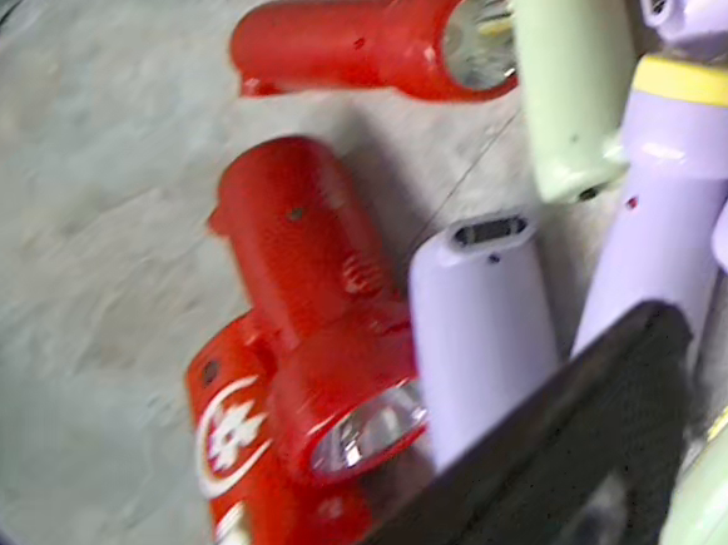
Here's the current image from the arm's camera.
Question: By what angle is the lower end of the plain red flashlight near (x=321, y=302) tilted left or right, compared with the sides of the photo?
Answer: 18 deg right

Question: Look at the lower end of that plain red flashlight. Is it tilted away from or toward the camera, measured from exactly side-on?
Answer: toward

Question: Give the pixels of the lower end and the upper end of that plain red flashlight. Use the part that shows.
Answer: (x=375, y=468) and (x=269, y=140)

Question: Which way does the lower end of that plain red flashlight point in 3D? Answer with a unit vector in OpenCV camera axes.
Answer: (0.32, 0.76, -0.57)

